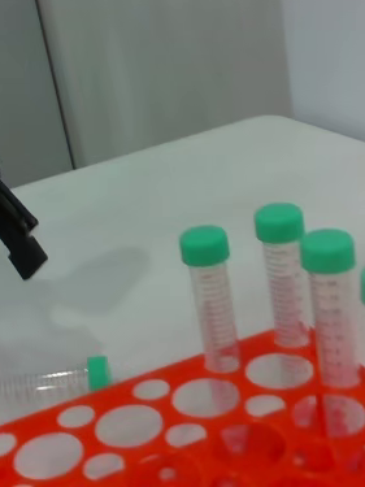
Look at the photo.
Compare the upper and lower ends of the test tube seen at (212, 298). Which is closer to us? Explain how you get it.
Ends: lower (225, 372); upper (201, 226)
Axis, upper to lower (right, down, forward): x=0.14, y=0.83, z=0.54
Result: The upper end.
